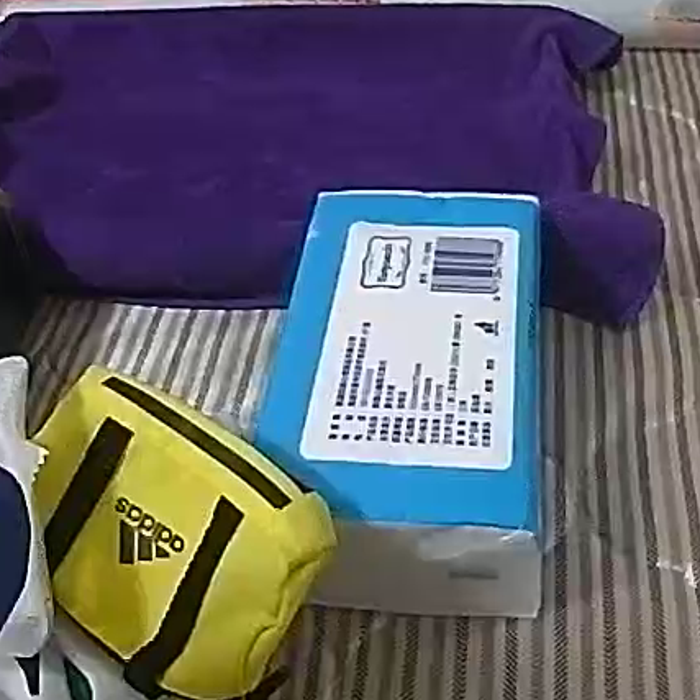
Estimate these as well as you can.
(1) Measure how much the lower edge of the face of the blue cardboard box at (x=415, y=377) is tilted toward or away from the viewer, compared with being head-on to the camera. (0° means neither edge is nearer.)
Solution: 42 deg toward the viewer
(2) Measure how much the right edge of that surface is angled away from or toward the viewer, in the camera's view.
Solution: 3 deg toward the viewer
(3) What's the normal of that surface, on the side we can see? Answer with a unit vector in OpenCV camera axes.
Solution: x=-0.08, y=-0.69, z=-0.72
